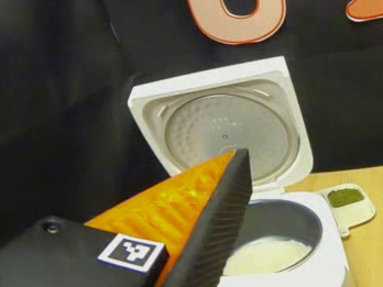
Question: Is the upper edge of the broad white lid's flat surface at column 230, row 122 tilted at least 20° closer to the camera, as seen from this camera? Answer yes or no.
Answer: Yes.

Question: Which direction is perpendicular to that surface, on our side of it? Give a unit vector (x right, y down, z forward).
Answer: [-0.19, 0.67, -0.72]

